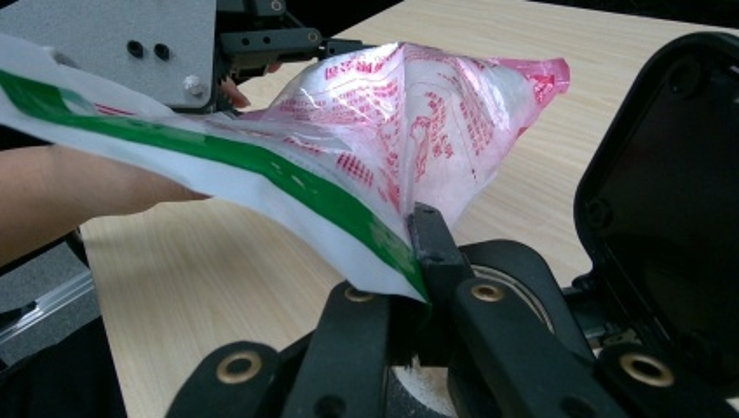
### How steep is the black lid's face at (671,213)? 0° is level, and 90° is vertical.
79°

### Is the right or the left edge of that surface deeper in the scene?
the left edge

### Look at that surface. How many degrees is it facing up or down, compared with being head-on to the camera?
6° down

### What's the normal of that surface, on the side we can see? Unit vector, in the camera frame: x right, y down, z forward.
(-1.00, 0.07, -0.05)

